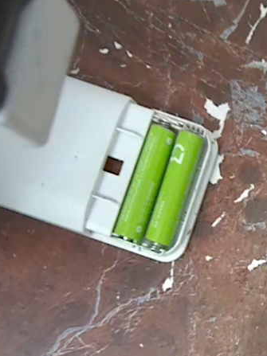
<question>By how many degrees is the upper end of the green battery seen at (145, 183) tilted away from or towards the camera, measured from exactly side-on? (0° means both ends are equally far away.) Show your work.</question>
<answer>Ends: upper (163, 126); lower (126, 239)
Axis, lower to upper (right, down, forward): x=0.33, y=-0.93, z=0.13
Result: away by 7°</answer>
